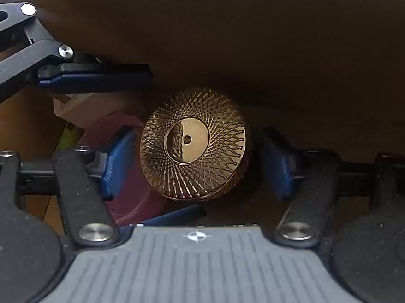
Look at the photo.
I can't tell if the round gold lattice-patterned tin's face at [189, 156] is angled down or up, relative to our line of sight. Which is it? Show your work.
Normal (right, down, forward): [-0.38, -0.26, -0.89]
Result: Up.

